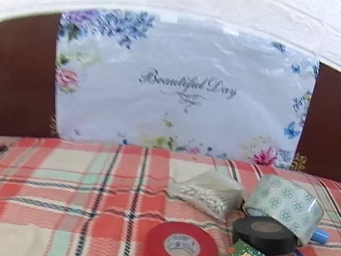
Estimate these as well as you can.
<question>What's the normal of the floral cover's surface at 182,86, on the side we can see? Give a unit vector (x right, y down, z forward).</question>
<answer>[0.02, 0.27, -0.96]</answer>
